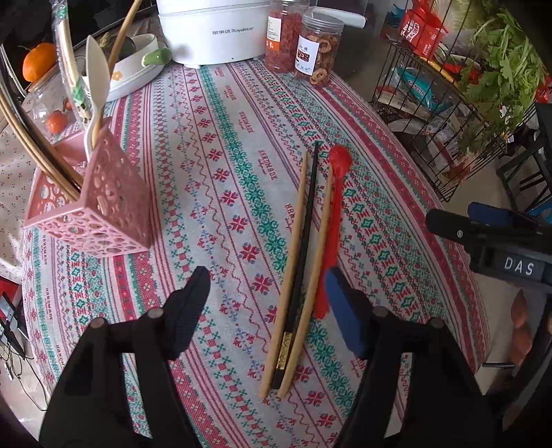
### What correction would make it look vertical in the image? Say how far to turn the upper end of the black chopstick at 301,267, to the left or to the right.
turn it left by 10 deg

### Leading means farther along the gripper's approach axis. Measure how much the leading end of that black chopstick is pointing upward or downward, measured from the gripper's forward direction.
up by 50 deg

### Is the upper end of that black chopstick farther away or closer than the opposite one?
farther away

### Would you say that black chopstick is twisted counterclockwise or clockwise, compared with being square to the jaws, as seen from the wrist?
CW

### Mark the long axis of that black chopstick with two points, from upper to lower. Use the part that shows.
316,141 and 274,389

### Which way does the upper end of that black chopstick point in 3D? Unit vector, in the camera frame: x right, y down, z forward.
[0.19, -0.90, 0.39]

